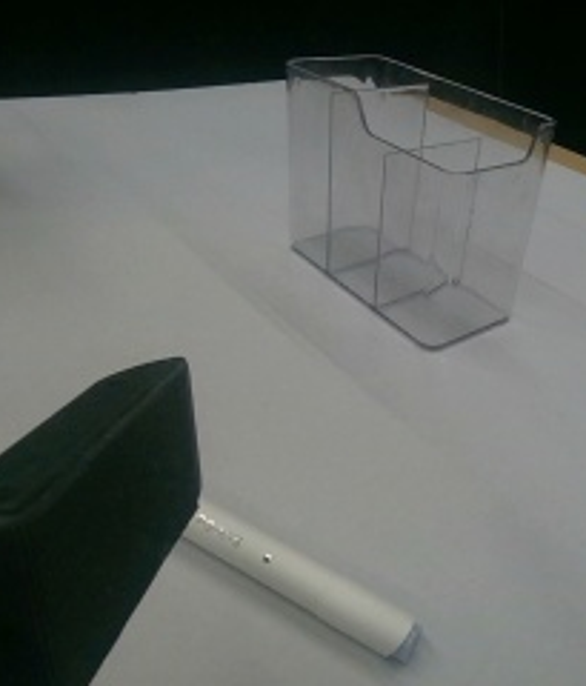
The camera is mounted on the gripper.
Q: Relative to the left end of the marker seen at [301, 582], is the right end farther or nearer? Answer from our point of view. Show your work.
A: Ends: right [414, 645]; left [190, 518]
Axis, left to right (right, down, forward): (0.81, 0.35, -0.46)
Result: Nearer.
